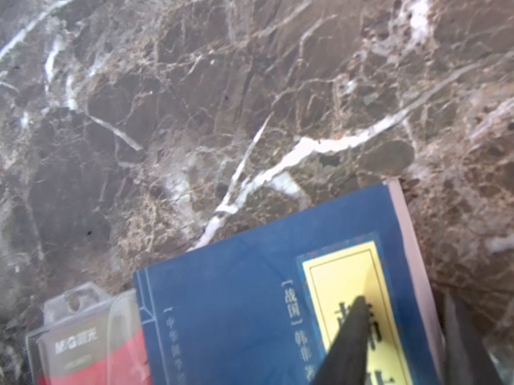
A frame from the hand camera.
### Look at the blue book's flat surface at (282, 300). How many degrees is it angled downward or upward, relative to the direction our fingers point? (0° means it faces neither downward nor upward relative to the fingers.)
up by 29 deg

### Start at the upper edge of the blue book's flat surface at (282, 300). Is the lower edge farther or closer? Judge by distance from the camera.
farther

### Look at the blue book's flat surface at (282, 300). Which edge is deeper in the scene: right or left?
left

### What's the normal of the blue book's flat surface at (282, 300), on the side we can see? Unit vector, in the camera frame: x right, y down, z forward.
x=-0.68, y=0.13, z=-0.72

